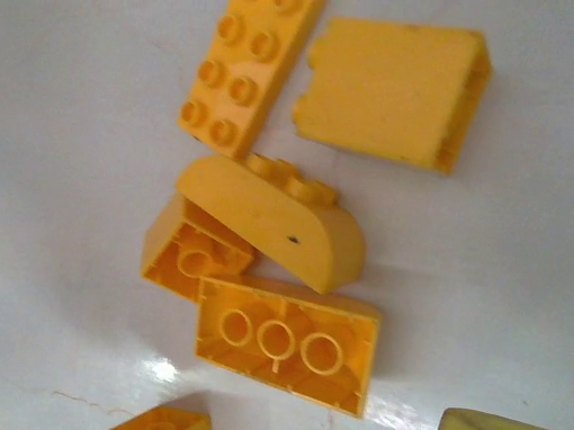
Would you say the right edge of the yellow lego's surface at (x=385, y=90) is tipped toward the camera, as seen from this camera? yes
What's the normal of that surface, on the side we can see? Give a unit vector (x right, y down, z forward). [-0.45, 0.00, -0.90]
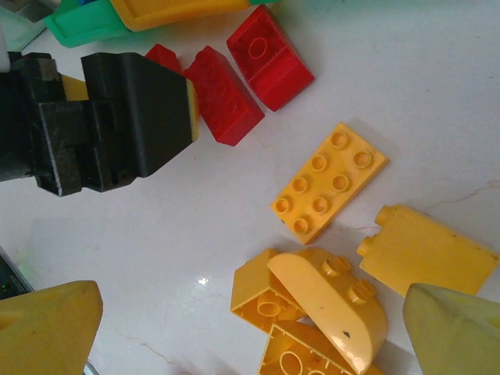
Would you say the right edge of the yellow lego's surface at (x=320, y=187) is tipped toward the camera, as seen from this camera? yes
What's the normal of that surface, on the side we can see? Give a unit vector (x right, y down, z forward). [-0.57, -0.07, -0.82]
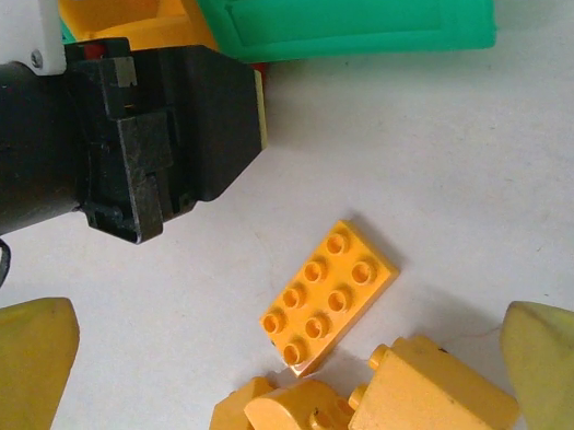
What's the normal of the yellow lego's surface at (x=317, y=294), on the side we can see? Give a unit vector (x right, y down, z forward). [-0.60, -0.07, -0.80]
